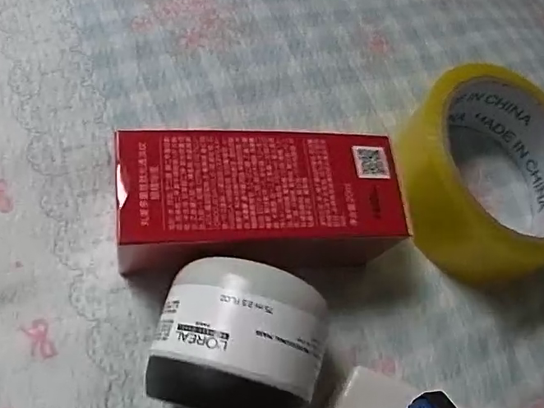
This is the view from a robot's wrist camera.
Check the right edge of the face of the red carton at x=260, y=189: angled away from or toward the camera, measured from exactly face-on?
away
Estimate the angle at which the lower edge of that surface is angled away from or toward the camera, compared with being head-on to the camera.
19 degrees toward
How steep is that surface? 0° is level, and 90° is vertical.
9 degrees
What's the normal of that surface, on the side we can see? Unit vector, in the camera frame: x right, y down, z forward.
x=0.25, y=-0.30, z=-0.92
